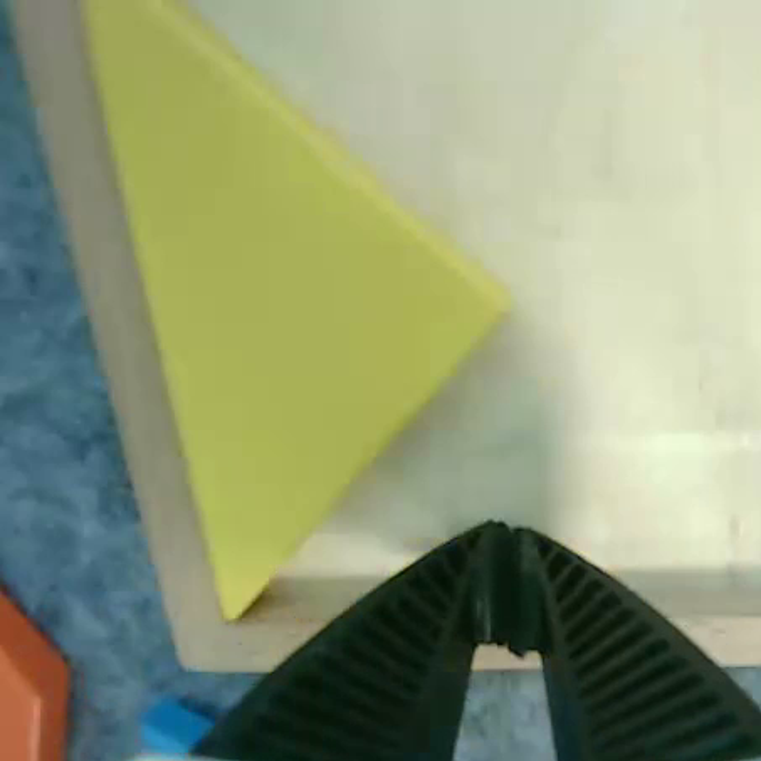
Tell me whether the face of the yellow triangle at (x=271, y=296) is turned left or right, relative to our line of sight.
Left.
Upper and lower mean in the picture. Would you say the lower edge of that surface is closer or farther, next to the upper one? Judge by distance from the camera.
Farther.
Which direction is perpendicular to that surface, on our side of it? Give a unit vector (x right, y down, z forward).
x=-0.29, y=0.25, z=-0.92
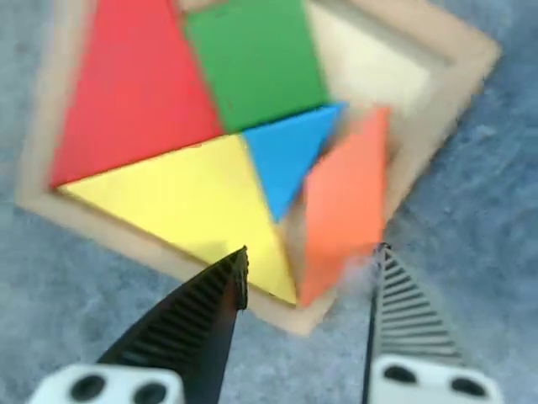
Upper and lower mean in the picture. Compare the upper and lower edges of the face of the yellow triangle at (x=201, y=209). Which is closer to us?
Upper.
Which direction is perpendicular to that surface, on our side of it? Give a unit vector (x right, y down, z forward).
x=-0.11, y=0.39, z=-0.92
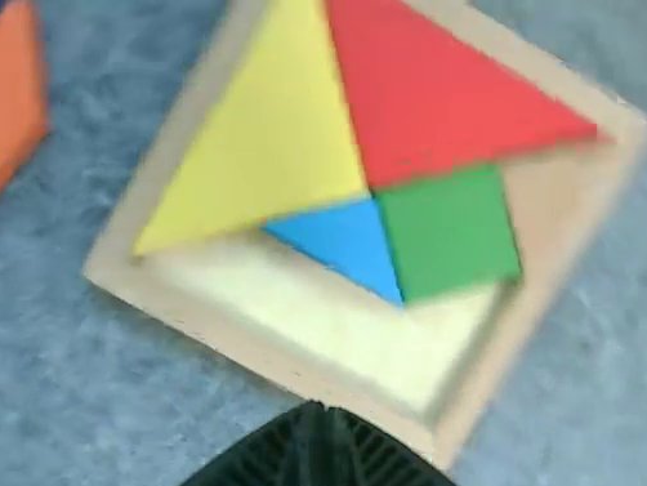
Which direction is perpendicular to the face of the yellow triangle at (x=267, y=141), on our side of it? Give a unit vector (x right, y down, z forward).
x=-0.04, y=-0.06, z=-1.00
